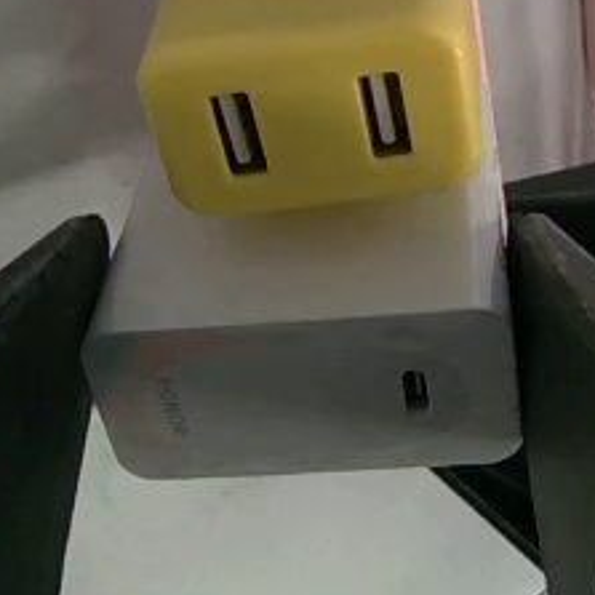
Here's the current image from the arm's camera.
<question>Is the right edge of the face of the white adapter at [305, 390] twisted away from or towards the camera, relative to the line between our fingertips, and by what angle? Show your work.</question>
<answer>Normal (right, down, forward): x=-0.07, y=0.63, z=-0.77
Line between the fingertips: x=1.00, y=0.01, z=-0.05
Result: towards by 2 degrees</answer>
